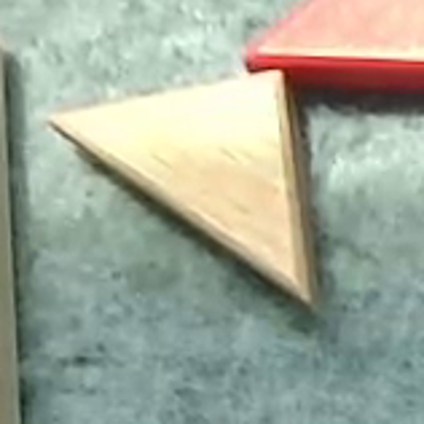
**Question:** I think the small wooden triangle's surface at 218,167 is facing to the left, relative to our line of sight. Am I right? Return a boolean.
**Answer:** True

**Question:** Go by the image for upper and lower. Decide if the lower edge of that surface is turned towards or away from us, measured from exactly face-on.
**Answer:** Towards us

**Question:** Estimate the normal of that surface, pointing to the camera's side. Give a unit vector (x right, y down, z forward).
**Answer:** x=-0.33, y=-0.34, z=-0.88

